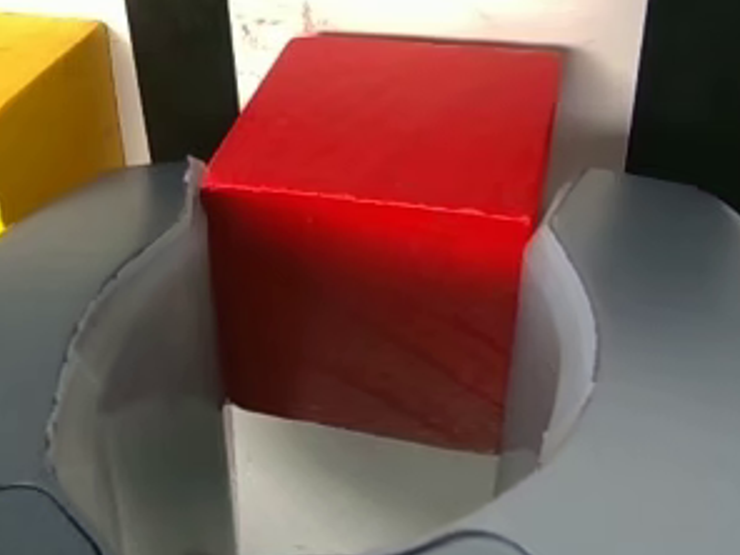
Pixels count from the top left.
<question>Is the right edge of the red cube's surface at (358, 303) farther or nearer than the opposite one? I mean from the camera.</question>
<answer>Nearer.</answer>
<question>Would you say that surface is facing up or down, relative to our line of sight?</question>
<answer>Down.</answer>
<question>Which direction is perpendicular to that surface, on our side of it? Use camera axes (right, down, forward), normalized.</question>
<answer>[-0.21, 0.54, -0.81]</answer>
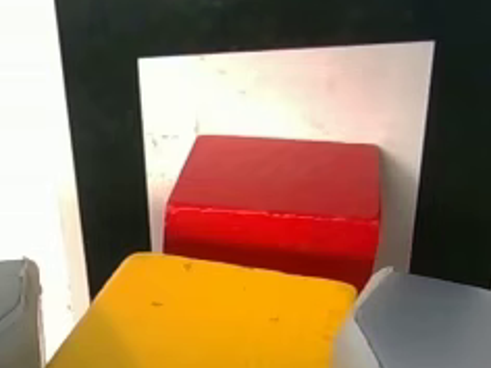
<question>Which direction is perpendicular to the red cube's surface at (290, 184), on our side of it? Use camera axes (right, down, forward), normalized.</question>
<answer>[0.06, -0.93, -0.36]</answer>
